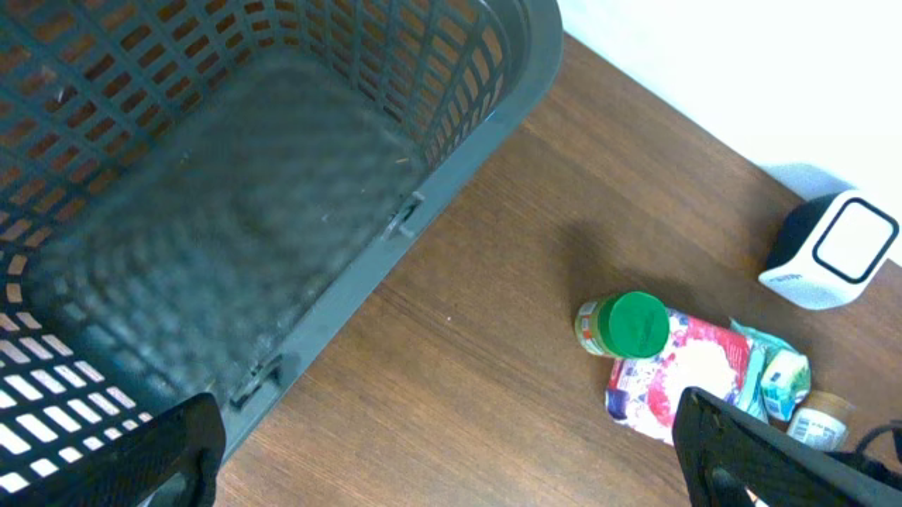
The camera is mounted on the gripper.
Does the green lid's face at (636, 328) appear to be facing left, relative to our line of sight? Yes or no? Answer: no
